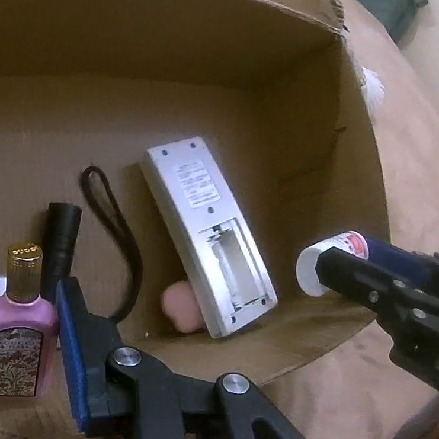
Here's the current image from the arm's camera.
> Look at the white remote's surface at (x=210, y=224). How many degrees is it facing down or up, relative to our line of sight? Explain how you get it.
Normal (right, down, forward): (0.52, -0.35, -0.78)
Result: Up by 23°
